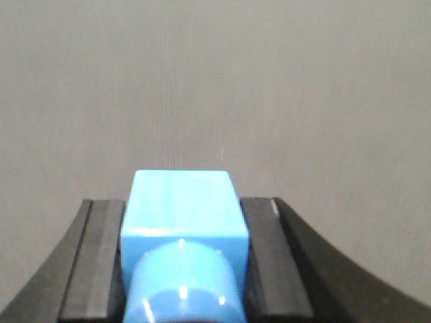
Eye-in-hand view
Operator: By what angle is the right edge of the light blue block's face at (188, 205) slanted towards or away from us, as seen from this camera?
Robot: Away from us by 4°.
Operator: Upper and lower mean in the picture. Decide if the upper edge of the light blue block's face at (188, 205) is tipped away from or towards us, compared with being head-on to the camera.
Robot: Away from us.
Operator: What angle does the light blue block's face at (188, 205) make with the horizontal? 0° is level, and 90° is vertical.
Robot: 22°.
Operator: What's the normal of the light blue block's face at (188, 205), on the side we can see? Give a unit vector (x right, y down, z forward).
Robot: x=0.07, y=-0.87, z=-0.49
